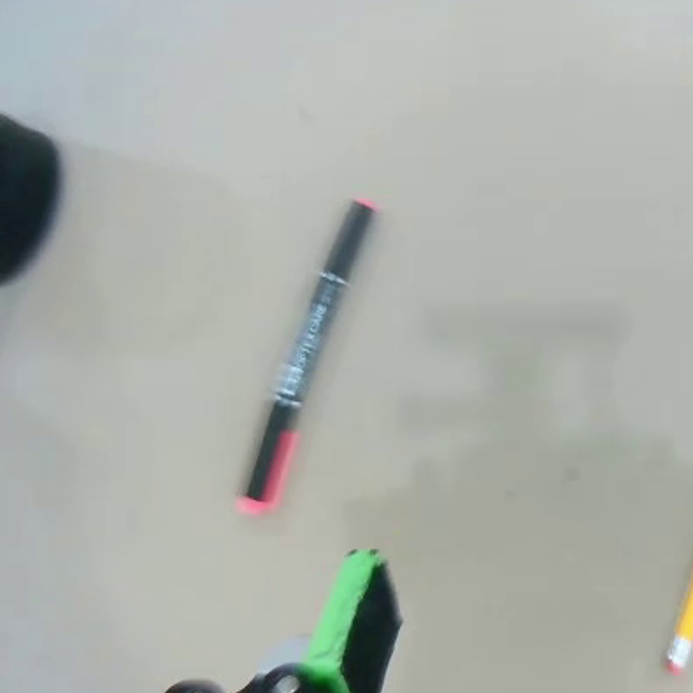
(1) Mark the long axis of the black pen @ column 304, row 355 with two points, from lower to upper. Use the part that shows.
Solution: column 254, row 515 and column 365, row 200
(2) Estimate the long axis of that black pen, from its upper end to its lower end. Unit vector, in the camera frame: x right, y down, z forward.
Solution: x=-0.34, y=0.94, z=0.04
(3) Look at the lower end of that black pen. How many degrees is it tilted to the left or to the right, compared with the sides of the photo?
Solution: 19° left.
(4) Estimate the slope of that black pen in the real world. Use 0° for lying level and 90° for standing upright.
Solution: 0°.
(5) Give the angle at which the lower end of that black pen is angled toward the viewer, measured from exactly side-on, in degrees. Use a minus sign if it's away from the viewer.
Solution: -5
